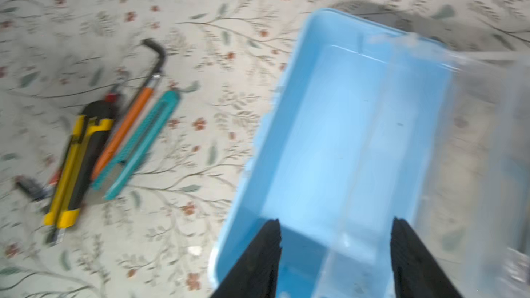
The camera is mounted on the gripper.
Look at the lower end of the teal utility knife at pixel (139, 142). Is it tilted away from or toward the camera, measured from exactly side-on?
away
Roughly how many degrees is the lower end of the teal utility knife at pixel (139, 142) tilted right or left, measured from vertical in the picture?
left by 35°
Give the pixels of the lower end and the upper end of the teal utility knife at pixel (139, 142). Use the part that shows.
(95, 206) and (175, 90)
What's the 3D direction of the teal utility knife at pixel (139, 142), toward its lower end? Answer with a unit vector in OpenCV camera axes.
(-0.51, 0.85, 0.13)
